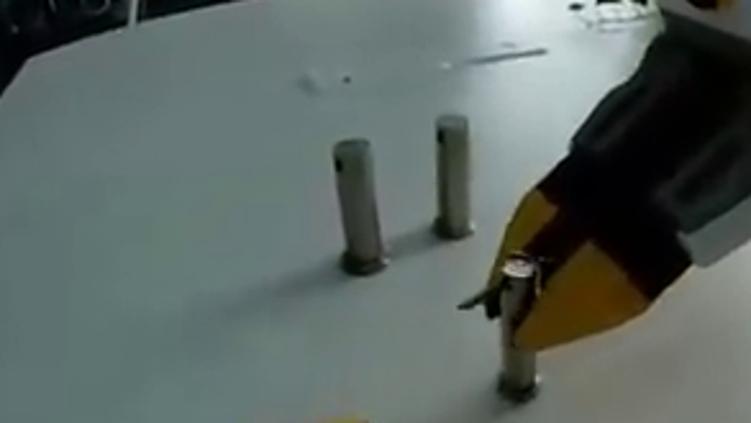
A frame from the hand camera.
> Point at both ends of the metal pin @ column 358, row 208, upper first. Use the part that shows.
column 351, row 140 and column 367, row 275
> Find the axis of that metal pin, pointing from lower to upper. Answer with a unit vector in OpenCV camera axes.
(-0.09, -0.85, -0.51)
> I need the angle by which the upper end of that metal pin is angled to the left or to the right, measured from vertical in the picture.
left by 7 degrees
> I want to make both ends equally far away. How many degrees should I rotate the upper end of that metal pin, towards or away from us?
turn it away from us by 31 degrees
